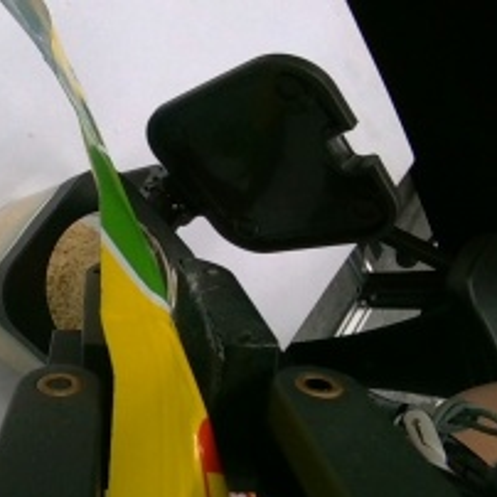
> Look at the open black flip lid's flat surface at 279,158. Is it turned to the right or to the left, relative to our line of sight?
left
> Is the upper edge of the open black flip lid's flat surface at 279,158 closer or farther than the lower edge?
closer
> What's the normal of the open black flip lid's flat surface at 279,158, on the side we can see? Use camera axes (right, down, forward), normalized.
(-0.39, 0.71, -0.59)
